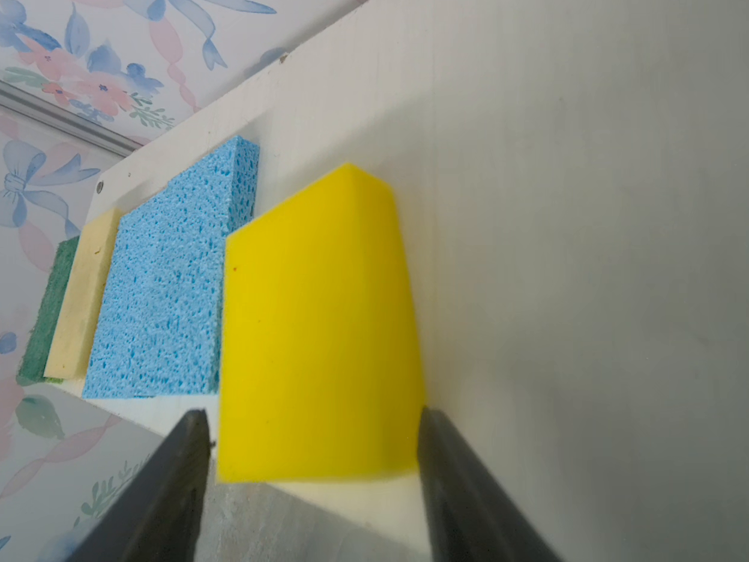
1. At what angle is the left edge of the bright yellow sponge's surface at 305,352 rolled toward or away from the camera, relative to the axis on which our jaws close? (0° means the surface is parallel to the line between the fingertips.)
40° away from the camera
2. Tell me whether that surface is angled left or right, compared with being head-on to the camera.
Left
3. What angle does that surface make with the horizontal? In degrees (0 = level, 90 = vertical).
4°
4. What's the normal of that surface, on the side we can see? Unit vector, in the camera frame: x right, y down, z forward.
(-0.52, -0.21, -0.83)
